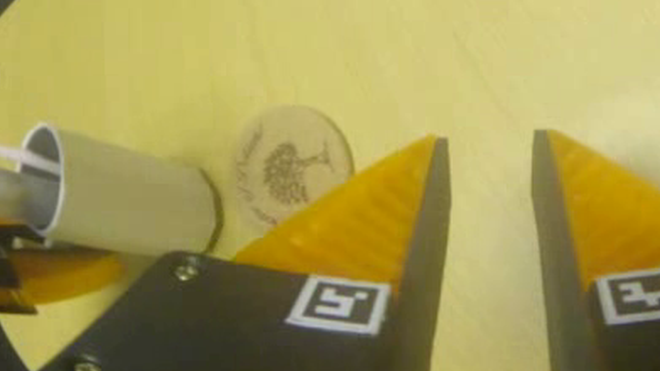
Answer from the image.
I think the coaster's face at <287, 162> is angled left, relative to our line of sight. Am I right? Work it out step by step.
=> Normal (right, down, forward): x=-0.61, y=-0.19, z=-0.77
Result: Yep.
